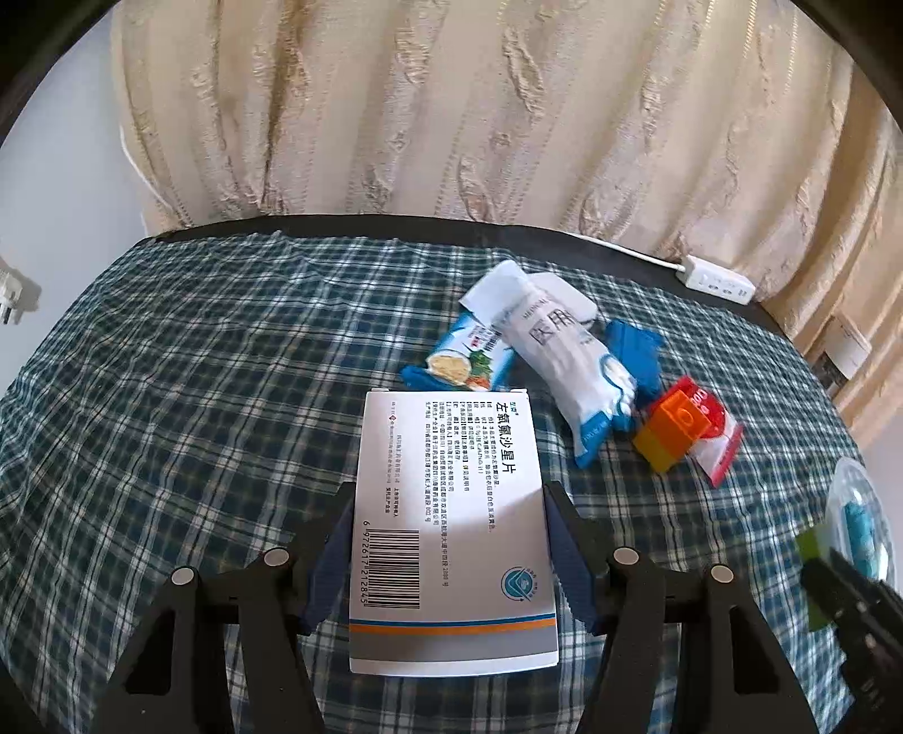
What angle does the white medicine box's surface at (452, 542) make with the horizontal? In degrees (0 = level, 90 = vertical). 8°
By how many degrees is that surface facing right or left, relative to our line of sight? 4° right
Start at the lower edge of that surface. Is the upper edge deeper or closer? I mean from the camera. deeper
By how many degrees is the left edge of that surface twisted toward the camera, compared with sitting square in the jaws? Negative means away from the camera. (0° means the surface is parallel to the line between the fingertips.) 3
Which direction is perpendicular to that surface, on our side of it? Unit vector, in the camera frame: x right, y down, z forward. x=0.07, y=-0.62, z=-0.78
